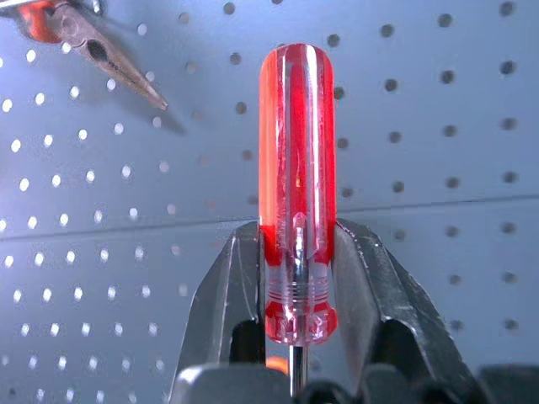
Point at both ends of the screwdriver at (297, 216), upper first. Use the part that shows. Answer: (293, 44) and (300, 395)
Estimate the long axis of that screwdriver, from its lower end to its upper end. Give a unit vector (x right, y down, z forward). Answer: [-0.02, -1.00, 0.06]
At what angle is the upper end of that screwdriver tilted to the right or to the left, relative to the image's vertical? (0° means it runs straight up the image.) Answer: 1 degree left
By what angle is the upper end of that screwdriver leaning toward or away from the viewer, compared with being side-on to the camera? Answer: 1 degree away
